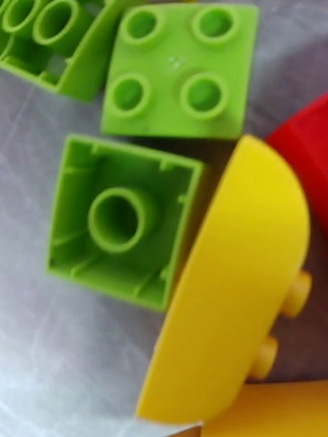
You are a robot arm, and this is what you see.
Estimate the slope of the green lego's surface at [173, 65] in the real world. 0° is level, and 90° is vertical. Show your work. Normal (right, down, forward): (-0.19, 0.13, -0.97)
Up: (-0.24, 0.13, -0.96)
Result: 3 deg.
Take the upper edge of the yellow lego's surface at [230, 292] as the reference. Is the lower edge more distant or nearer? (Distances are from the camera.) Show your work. Normal (right, down, forward): (-0.24, 0.13, -0.96)
Result: More distant.
